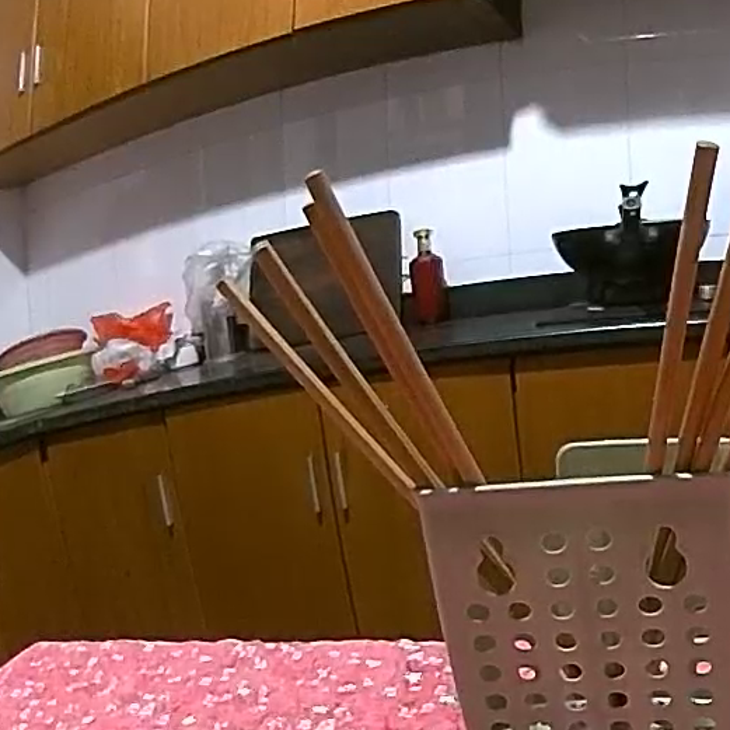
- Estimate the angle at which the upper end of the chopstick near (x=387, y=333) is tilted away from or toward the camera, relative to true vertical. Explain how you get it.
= Ends: upper (x=306, y=177); lower (x=474, y=487)
Axis, lower to upper (right, down, forward): x=-0.50, y=-0.83, z=-0.25
Up: x=-0.13, y=-0.99, z=-0.07
Result: 13° toward the camera
